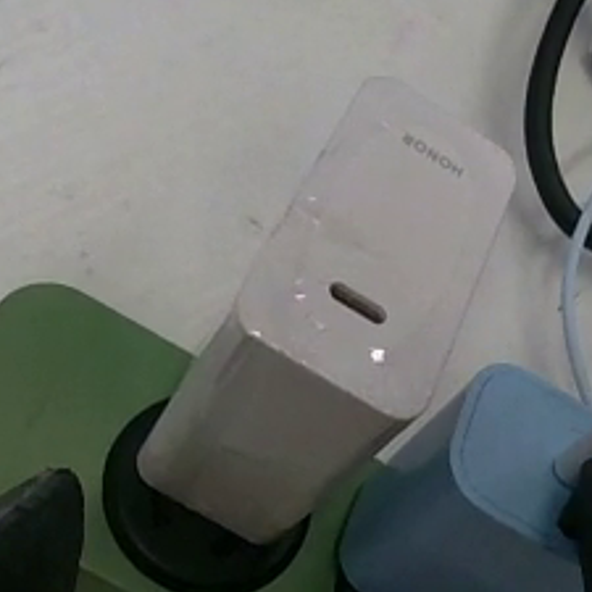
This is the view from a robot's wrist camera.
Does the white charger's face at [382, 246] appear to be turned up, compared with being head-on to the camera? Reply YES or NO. YES
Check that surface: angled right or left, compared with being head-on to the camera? Right
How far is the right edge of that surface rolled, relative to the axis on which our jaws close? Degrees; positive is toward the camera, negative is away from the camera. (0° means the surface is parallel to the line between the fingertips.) -20
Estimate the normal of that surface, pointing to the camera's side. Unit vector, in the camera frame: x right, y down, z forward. [0.28, -0.39, -0.88]
